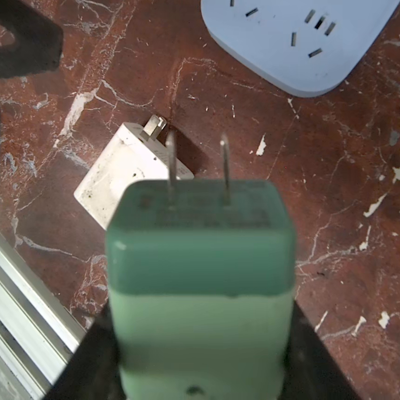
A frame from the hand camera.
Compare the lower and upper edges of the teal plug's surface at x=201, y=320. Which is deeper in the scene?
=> Lower.
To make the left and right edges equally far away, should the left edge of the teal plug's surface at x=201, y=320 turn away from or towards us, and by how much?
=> Turn it towards us by 2 deg.
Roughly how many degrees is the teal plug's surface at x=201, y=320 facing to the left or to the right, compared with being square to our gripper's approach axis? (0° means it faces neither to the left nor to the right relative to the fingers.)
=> Left by 2 deg.
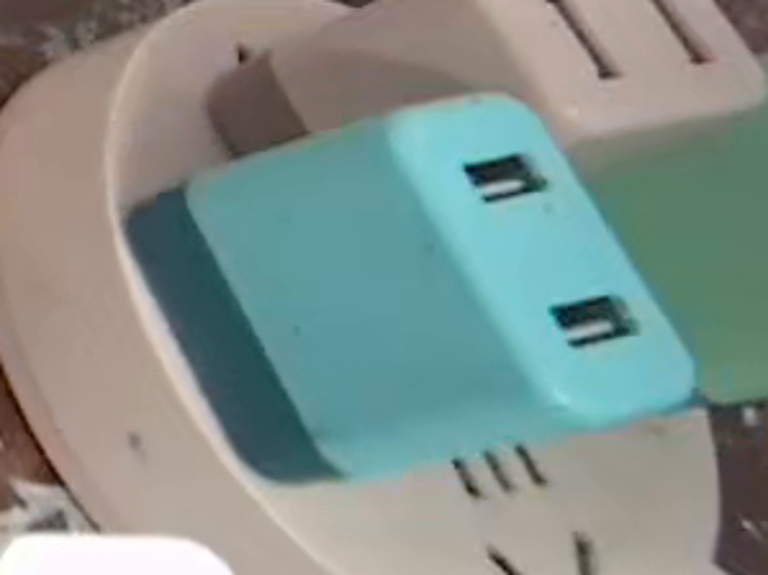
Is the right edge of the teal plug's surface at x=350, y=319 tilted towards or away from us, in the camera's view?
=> Towards.
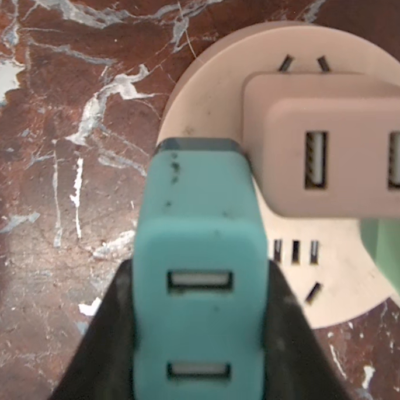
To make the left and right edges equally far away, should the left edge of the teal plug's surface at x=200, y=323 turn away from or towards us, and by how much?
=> Turn it towards us by 1 deg.
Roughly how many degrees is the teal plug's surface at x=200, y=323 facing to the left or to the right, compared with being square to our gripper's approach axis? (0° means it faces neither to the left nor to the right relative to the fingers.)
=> Left by 2 deg.
